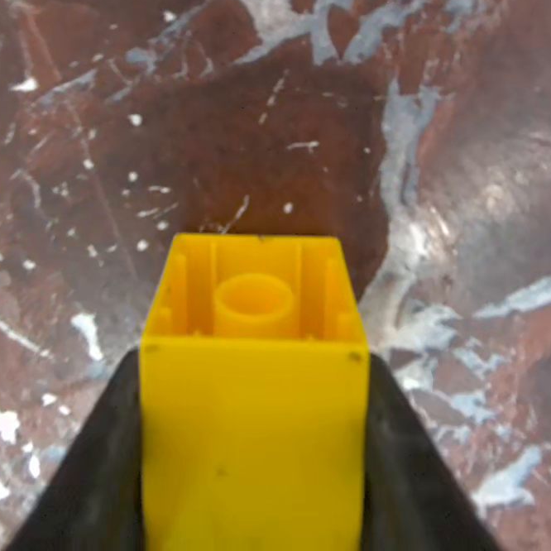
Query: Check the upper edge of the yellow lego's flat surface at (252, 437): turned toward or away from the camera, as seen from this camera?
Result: toward
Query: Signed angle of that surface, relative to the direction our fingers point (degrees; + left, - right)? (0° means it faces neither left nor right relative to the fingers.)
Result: 1
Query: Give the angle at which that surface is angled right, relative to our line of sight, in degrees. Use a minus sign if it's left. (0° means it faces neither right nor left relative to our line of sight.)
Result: 1
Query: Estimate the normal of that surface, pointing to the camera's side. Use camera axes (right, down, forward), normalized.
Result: (0.05, 0.37, -0.93)
